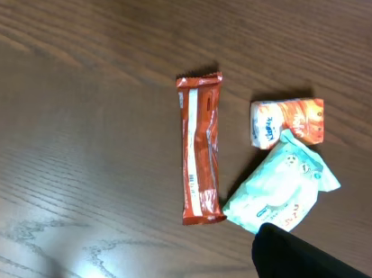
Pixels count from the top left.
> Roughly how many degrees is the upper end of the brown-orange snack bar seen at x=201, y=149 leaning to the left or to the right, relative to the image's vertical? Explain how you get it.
Ends: upper x=200, y=74; lower x=200, y=225
Result: 0 deg
